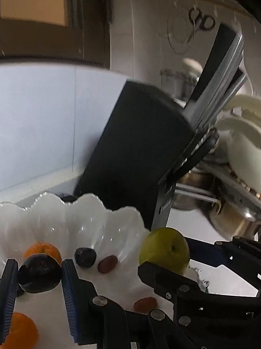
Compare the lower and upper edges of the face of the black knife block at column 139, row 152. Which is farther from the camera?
Lower
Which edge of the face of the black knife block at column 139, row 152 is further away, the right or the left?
Left
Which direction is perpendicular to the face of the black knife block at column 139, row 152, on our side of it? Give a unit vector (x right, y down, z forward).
(-0.53, 0.24, -0.81)
